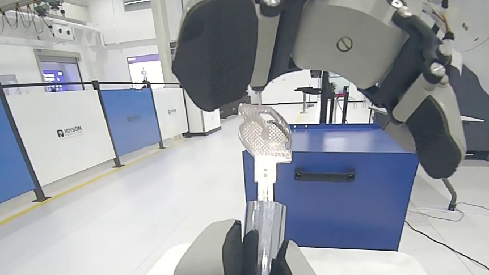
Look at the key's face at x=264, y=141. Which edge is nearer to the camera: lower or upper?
The lower edge

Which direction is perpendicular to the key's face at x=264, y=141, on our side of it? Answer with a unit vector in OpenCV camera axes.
[0.02, -0.43, -0.90]

